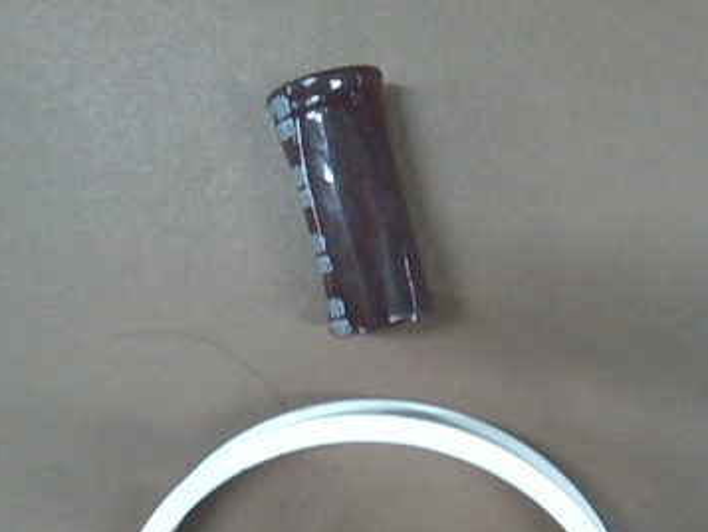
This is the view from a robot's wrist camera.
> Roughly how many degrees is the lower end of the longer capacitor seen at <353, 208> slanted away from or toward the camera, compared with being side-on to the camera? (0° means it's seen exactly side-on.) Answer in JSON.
{"direction": "toward", "degrees": 5}
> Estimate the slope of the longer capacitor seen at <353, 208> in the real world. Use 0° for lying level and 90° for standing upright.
2°
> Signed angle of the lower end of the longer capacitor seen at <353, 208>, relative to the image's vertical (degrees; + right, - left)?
17
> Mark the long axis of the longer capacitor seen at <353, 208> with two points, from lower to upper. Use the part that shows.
<389, 329> and <313, 74>
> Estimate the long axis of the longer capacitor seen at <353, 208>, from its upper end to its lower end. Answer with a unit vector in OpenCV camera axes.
[0.29, 0.96, -0.02]
